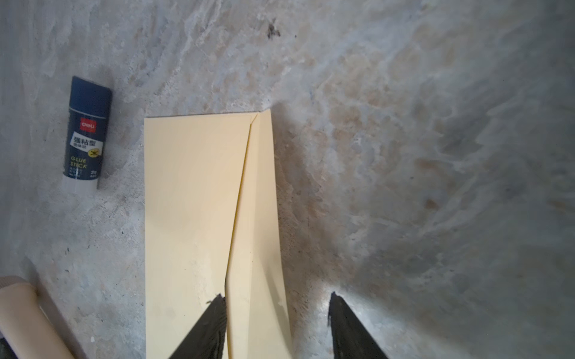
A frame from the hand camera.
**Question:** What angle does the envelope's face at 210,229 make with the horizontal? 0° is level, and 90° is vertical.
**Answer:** 1 degree.

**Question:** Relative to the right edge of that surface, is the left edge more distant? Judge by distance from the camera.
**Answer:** Yes.

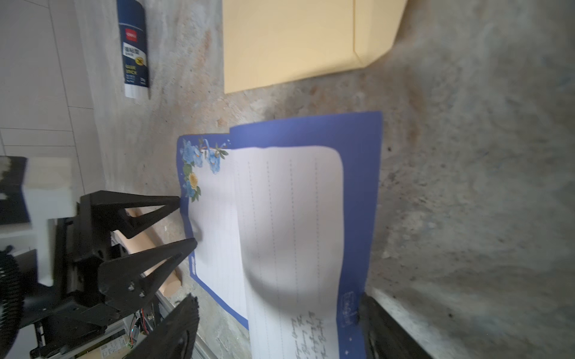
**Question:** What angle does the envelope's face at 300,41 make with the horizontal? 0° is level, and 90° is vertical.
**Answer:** 0 degrees.

